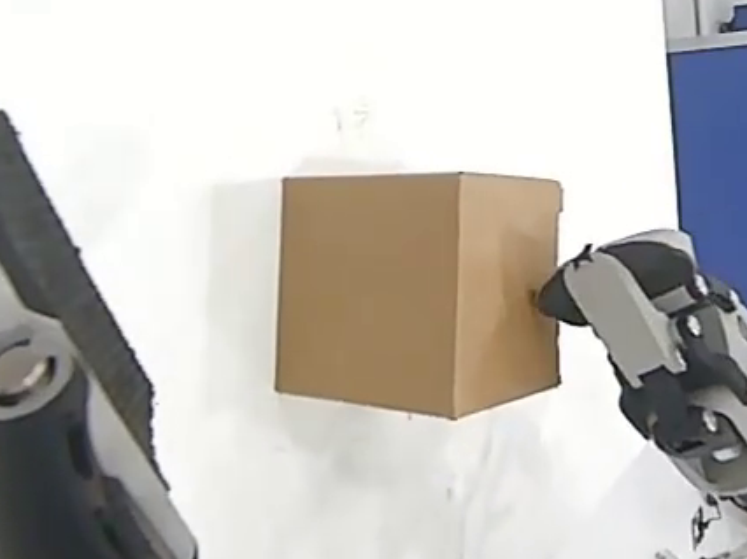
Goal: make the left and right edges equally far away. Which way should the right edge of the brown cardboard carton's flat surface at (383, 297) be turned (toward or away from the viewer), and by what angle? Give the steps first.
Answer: Normal (right, down, forward): (-0.62, 0.03, -0.78)
Result: Turn it 38 degrees away from the viewer.
